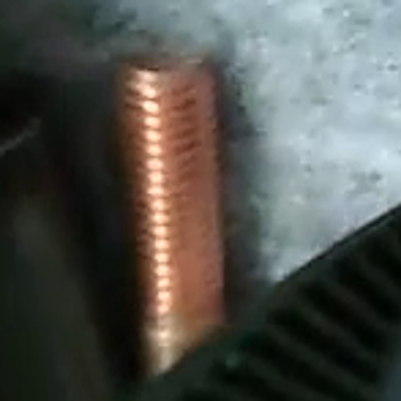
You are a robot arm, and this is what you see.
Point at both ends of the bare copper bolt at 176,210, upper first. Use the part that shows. 167,57 and 185,368
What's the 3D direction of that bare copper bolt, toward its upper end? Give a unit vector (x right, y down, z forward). (-0.06, -0.88, -0.48)
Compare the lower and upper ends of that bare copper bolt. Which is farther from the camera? Lower.
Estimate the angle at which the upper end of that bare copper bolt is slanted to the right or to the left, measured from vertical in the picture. 3° left.
